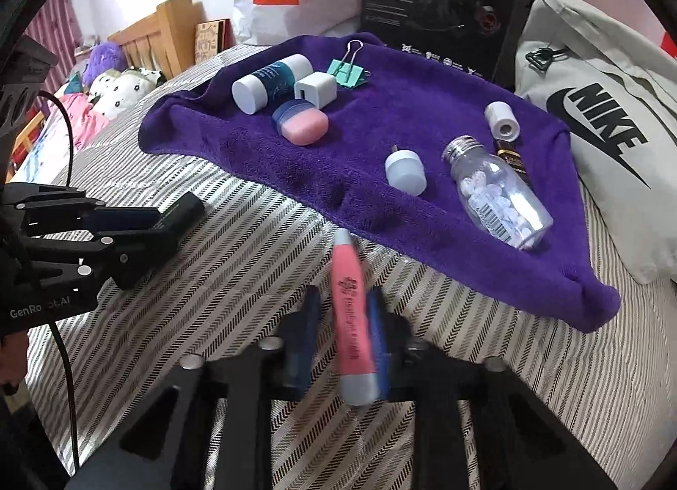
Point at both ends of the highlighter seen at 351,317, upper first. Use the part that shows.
342,228 and 360,405
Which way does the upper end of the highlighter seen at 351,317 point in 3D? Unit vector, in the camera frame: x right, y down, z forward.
[-0.08, -0.87, 0.49]
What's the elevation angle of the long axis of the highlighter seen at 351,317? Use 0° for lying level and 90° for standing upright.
0 deg.
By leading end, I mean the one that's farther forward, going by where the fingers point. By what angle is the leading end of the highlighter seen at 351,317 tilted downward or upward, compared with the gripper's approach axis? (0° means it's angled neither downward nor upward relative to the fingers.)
42 deg upward.
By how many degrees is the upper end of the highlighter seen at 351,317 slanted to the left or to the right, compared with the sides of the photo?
6 deg to the left.
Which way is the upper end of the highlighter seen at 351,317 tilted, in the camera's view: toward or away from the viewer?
Away from the viewer.
